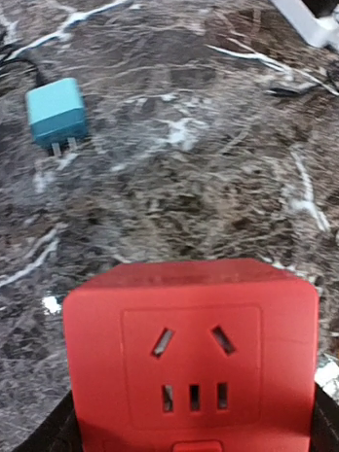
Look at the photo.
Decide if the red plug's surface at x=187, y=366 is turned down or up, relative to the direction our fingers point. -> Up
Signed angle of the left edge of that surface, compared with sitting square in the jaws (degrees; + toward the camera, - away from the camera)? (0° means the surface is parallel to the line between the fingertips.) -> 3
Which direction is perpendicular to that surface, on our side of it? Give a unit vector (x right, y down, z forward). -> x=-0.03, y=-0.02, z=-1.00
